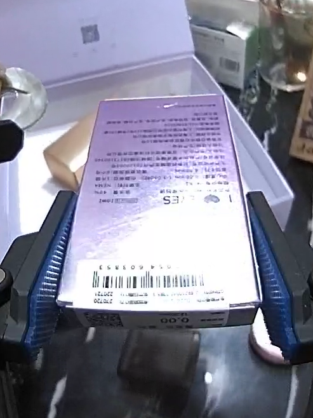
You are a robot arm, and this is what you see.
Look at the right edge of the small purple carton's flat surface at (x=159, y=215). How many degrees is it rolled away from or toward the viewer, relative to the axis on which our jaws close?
3 degrees toward
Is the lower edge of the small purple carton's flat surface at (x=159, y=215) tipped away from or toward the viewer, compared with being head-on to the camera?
Toward
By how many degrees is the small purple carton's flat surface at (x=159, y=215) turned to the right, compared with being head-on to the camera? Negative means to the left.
-4
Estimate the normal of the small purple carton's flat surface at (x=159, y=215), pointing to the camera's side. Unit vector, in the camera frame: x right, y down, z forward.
(-0.06, -0.63, -0.77)
